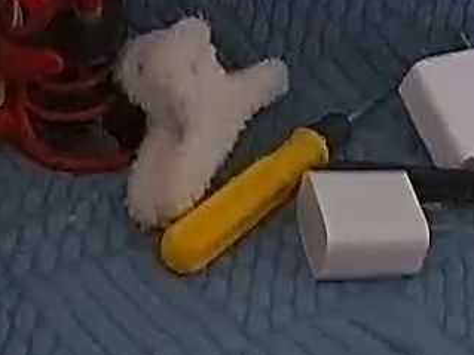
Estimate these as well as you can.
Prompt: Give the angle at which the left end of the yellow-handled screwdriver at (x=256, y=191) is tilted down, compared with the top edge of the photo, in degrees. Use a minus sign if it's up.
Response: 39

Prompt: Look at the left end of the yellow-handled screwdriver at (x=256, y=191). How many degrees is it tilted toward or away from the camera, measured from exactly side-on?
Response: toward by 40 degrees

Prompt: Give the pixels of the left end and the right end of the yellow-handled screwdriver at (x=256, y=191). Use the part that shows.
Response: (x=164, y=265) and (x=349, y=117)

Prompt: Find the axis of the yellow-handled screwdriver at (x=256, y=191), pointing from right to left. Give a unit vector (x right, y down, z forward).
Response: (-0.62, 0.48, -0.63)

